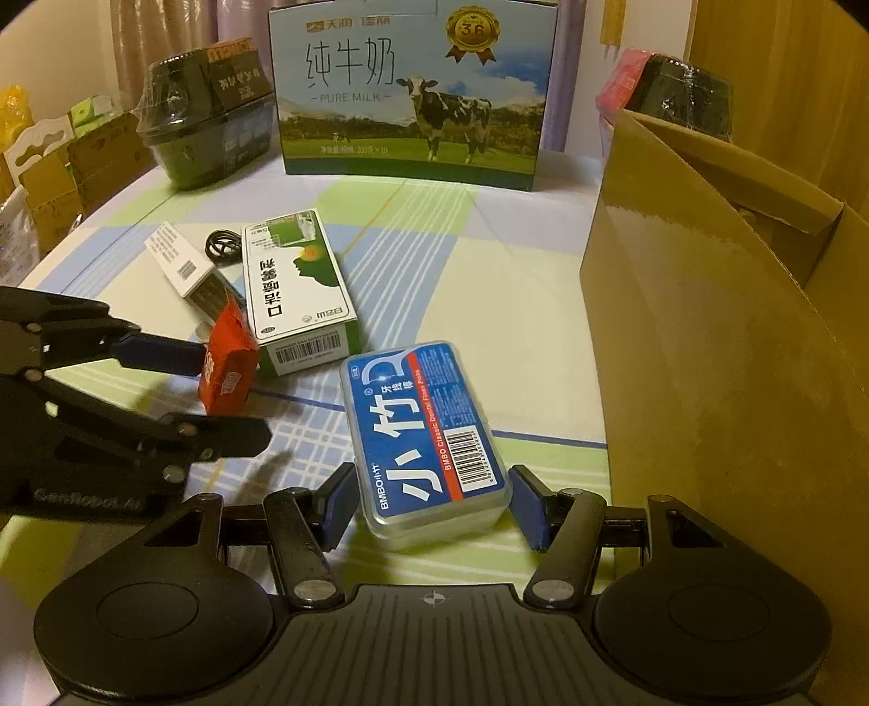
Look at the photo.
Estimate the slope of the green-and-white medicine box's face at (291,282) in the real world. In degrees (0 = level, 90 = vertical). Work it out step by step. Normal (right, down, forward): [0.07, -0.61, -0.79]
Up: [0.03, -0.68, -0.73]
Result: 6°
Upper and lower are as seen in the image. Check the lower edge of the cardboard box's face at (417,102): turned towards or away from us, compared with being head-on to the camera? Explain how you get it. Normal (right, down, forward): [-0.18, 0.71, -0.68]
Result: Away
